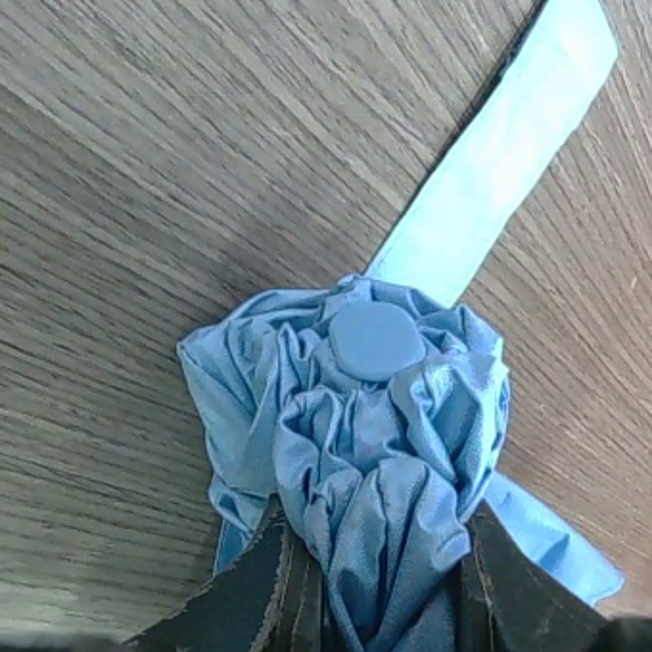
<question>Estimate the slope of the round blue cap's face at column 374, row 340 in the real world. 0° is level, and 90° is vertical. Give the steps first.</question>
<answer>Normal (right, down, forward): (0.08, -0.58, -0.81)
Up: (0.61, 0.37, -0.70)
Result: 66°</answer>
